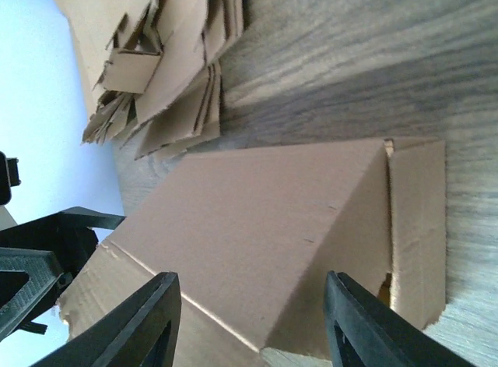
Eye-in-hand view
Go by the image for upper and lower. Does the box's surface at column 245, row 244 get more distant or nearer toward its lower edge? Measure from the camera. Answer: nearer
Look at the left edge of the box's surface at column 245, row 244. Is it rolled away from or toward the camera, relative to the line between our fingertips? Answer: away
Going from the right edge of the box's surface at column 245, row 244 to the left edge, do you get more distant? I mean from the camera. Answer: yep
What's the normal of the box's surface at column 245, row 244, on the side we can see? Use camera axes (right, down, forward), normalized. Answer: (-0.52, -0.72, -0.45)
